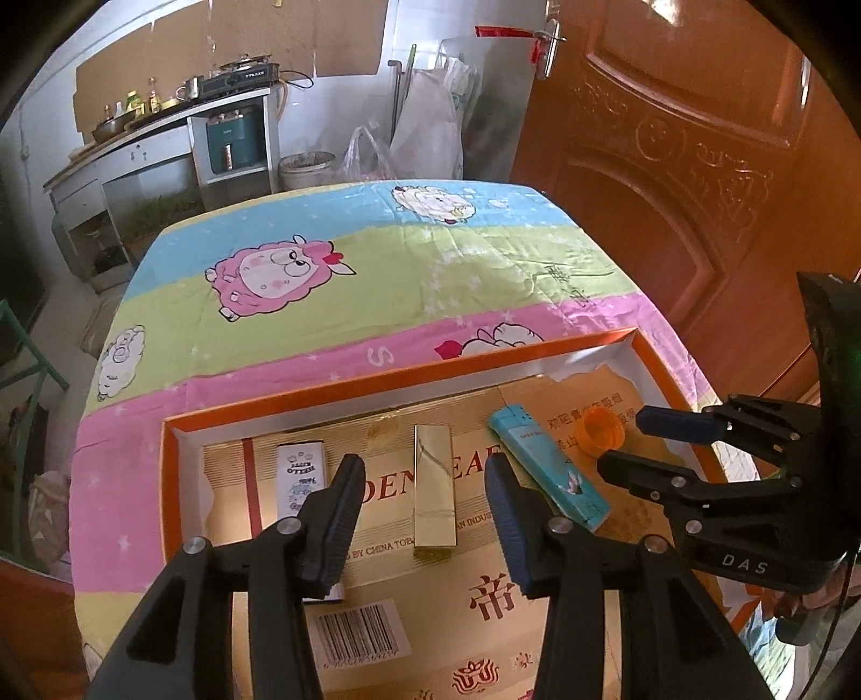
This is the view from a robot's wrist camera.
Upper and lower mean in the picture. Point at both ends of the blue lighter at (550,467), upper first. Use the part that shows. (498,409) and (600,525)
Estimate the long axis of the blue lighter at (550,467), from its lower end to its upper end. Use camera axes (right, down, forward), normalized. x=-0.56, y=-0.62, z=0.54
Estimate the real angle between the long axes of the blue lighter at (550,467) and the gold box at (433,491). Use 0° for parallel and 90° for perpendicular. 33°.
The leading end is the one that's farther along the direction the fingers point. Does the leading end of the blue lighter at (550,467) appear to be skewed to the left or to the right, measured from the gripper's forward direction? To the left.
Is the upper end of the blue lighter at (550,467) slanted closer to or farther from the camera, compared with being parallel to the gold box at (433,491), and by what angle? 18° closer to the camera.
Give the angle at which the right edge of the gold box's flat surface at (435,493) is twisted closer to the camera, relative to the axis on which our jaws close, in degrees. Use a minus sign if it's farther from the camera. -6
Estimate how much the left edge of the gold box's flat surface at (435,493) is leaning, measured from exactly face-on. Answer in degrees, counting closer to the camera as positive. 9
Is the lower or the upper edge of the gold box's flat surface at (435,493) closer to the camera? The lower edge.
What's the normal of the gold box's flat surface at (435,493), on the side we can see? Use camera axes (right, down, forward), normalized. x=0.13, y=-0.69, z=-0.71
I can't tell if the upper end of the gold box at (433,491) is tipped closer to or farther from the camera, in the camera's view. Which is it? Farther from the camera.
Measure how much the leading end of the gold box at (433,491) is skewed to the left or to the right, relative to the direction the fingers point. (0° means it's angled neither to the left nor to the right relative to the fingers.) 1° to the left.
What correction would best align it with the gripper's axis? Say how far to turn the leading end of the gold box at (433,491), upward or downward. Turn it 35° downward.
